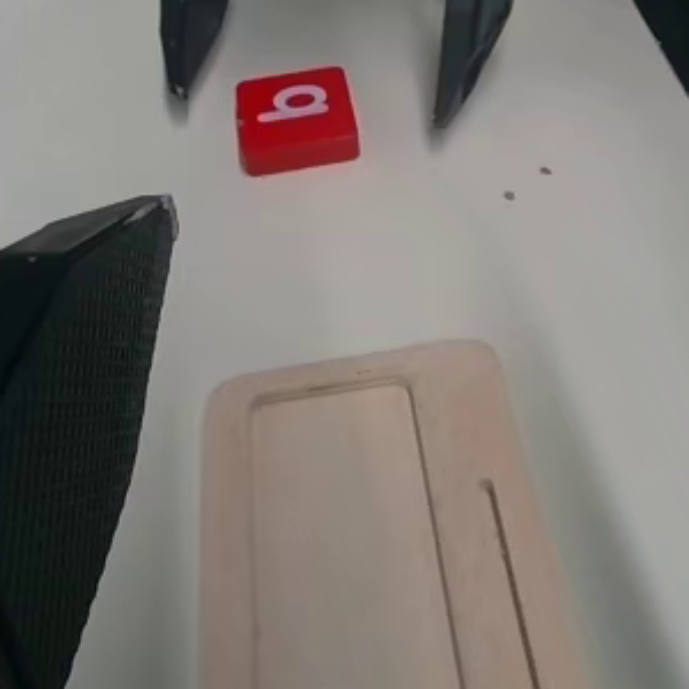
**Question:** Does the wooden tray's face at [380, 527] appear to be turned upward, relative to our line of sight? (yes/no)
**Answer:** Yes.

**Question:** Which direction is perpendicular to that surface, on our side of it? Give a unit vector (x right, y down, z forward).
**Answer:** [-0.13, -0.59, -0.80]

